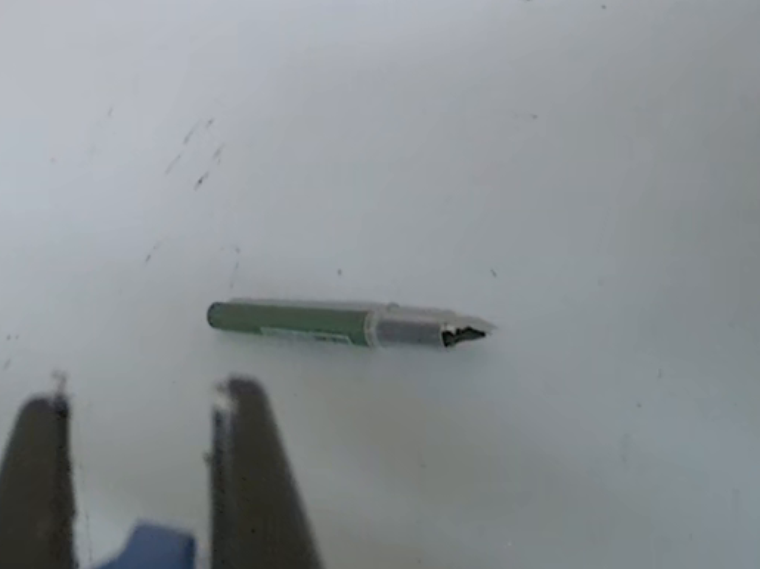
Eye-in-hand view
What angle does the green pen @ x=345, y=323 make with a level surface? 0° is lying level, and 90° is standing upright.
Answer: 1°
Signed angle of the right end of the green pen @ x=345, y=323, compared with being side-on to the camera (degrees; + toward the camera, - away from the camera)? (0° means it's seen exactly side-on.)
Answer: 34
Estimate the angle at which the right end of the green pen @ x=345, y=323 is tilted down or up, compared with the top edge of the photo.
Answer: down by 3°
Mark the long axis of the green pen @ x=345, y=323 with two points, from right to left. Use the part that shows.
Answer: x=490, y=331 and x=207, y=314
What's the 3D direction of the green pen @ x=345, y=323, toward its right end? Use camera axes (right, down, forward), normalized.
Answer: x=0.86, y=-0.01, z=-0.52
